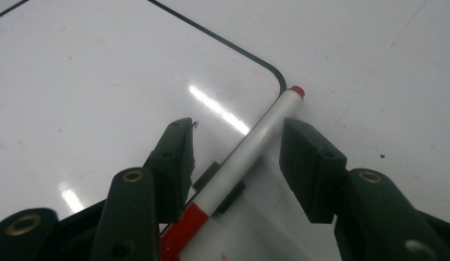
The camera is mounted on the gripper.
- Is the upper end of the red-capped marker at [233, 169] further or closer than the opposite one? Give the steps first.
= Ends: upper [299, 86]; lower [161, 259]
Axis, lower to upper (right, down, forward): (0.62, -0.70, 0.36)
Result: further
